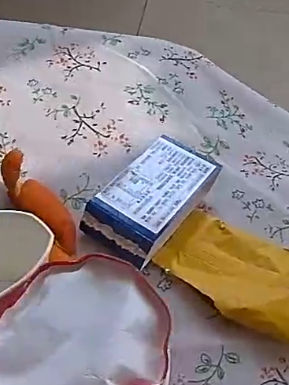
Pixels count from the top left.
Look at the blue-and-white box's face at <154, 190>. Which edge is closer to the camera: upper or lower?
Lower
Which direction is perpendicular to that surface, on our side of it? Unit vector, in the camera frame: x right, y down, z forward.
[0.05, -0.64, -0.77]
